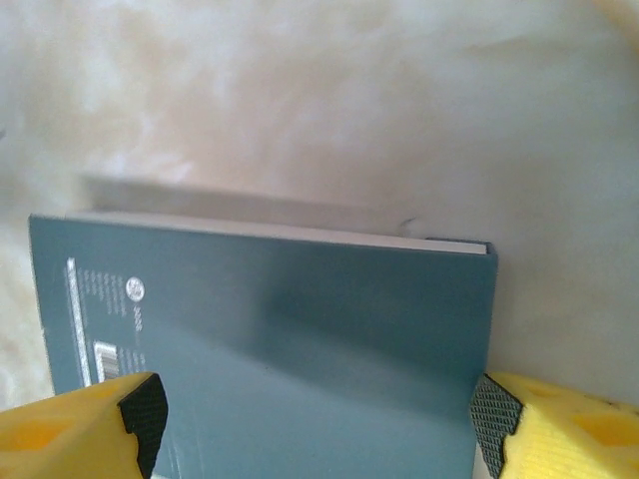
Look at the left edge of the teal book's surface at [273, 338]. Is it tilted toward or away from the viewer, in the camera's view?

away

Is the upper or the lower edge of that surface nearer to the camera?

upper

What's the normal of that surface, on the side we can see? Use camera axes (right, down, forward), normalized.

[-0.34, 0.19, -0.92]

